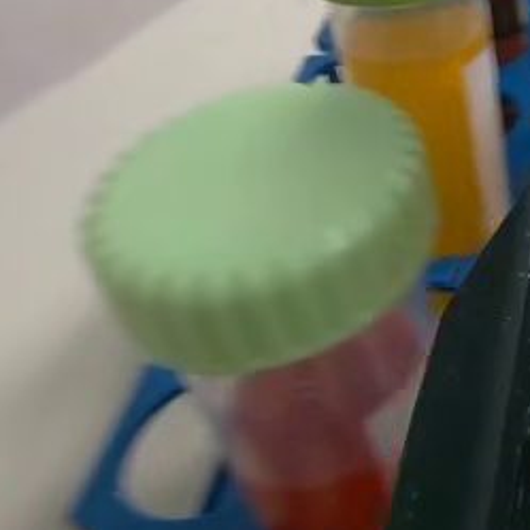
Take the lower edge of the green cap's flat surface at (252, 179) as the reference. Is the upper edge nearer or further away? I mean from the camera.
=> further away
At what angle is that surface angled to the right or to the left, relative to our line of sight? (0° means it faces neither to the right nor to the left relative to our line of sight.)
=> 8° to the left
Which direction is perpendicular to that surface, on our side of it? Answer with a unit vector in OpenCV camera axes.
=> (-0.10, -0.70, -0.71)
